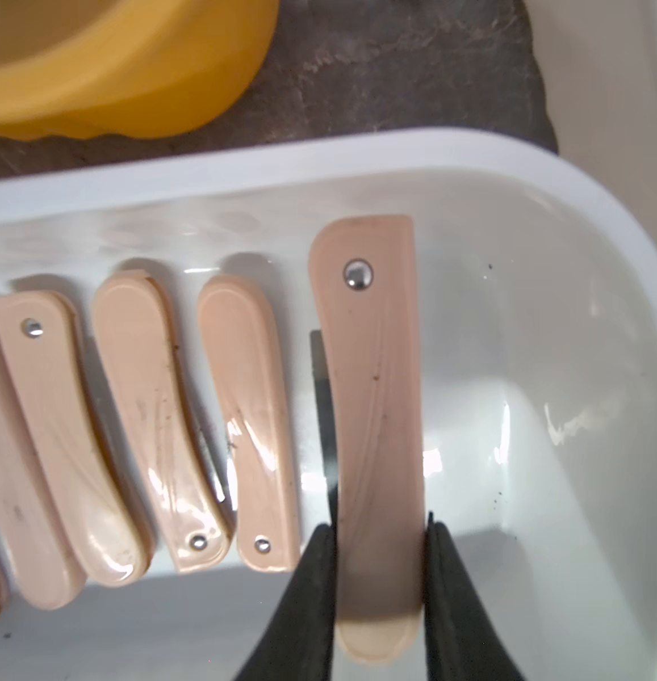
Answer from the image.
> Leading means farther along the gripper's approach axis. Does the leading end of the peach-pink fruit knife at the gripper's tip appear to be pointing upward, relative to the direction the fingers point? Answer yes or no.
yes
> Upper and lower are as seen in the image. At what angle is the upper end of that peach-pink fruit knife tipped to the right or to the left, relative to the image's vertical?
4 degrees left
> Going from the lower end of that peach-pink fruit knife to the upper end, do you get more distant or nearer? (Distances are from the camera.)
nearer
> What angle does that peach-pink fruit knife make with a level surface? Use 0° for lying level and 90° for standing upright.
6 degrees
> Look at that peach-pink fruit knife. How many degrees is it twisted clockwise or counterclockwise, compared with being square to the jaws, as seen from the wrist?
5 degrees CCW
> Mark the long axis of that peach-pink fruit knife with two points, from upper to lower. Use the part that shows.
column 359, row 217 and column 390, row 661
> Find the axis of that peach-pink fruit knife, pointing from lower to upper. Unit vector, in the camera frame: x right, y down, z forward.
(-0.09, -0.99, -0.12)
